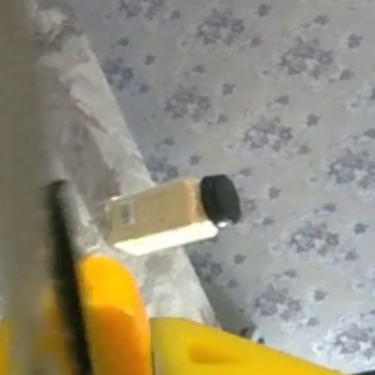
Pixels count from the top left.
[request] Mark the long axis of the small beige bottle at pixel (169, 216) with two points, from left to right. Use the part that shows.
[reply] (101, 233) and (239, 198)
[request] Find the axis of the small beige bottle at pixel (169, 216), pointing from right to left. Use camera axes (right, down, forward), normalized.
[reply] [-0.86, 0.24, 0.45]
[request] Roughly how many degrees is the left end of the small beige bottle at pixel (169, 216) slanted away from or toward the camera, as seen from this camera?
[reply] Away by 29°.
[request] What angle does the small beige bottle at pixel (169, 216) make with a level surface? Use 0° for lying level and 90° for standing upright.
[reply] 89°.
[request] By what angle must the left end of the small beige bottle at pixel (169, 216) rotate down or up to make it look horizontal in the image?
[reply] Turn it up by 14°.
